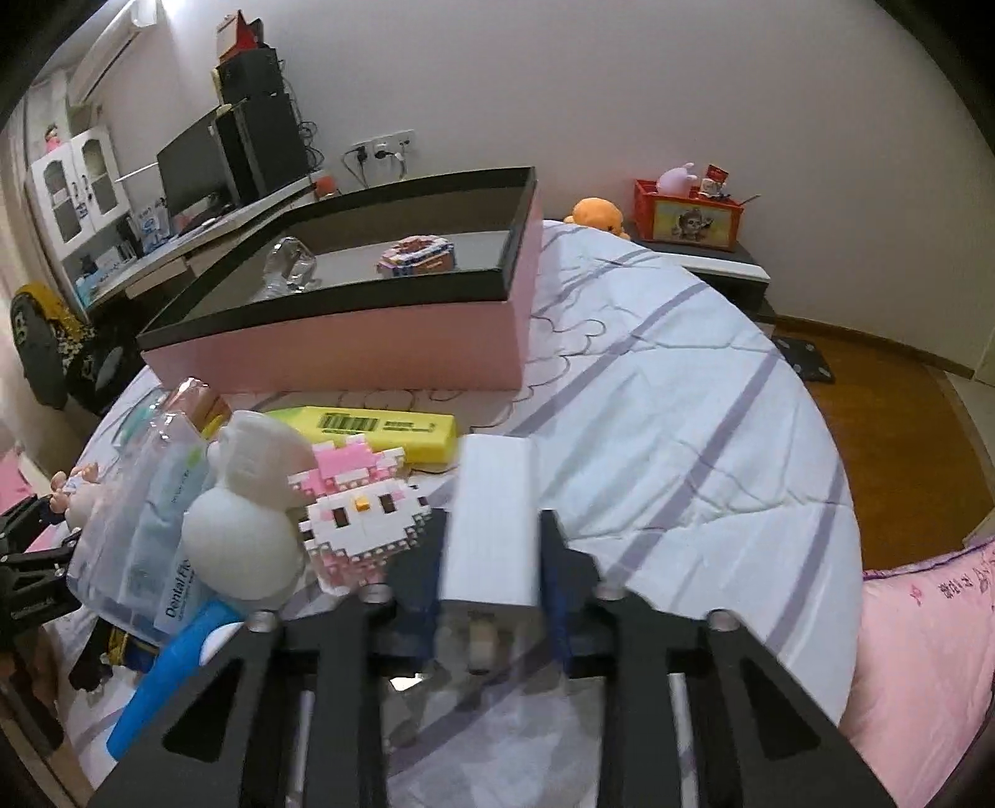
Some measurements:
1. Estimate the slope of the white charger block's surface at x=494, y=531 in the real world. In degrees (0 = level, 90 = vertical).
9°.
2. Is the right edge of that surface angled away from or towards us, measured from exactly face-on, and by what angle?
Away by 2°.
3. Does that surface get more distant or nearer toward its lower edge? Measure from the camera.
Nearer.
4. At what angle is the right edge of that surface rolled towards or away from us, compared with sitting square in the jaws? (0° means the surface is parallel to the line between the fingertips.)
Away by 1°.
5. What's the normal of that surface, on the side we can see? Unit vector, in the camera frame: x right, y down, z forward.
x=0.04, y=-0.68, z=-0.73
